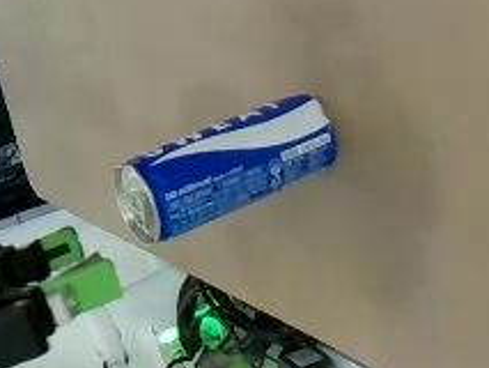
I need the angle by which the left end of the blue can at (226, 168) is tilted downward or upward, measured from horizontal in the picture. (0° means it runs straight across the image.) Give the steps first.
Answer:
Ends: left (122, 217); right (329, 118)
Result: 26° downward
